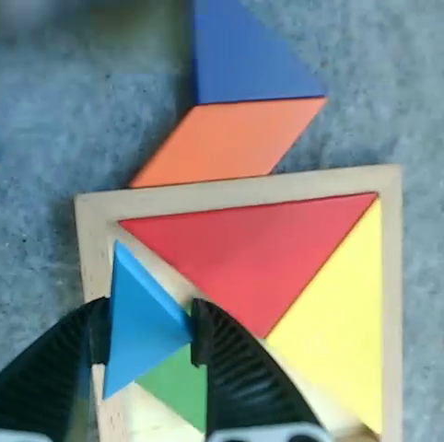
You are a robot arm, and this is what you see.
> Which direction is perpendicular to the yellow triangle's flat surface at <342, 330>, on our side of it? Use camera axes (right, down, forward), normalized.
[0.36, 0.20, -0.91]
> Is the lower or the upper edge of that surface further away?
lower
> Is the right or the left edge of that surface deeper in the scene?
right
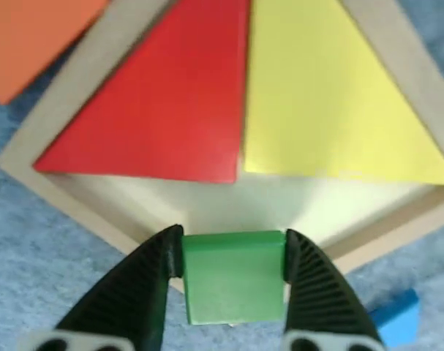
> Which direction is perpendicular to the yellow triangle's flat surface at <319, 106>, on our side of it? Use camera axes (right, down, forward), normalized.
[-0.05, 0.53, -0.85]
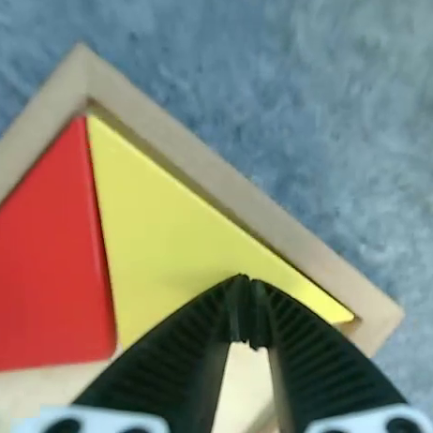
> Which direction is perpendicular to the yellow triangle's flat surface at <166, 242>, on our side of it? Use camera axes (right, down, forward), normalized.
[-0.06, 0.12, -0.99]
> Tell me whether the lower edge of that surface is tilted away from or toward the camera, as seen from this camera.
away
